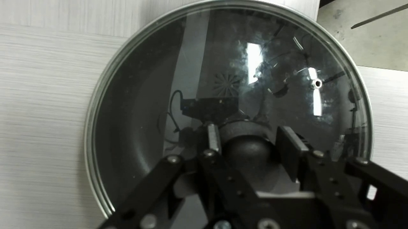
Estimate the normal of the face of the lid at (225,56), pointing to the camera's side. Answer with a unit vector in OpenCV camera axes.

x=-0.07, y=0.07, z=-0.99

